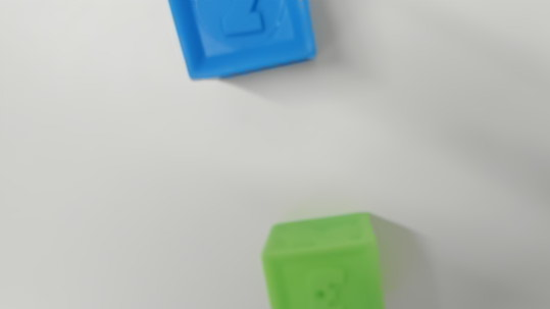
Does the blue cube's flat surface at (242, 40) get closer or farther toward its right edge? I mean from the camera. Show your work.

Normal (right, down, forward): [-0.10, 0.18, -0.98]
Result: closer

